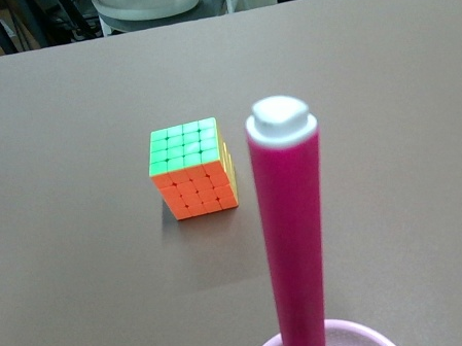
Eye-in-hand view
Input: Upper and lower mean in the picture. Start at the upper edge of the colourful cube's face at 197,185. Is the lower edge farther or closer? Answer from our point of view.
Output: farther
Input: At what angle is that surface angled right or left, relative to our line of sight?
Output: right by 2 deg
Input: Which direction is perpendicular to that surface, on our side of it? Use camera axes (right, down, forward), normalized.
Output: [0.08, 0.66, -0.75]
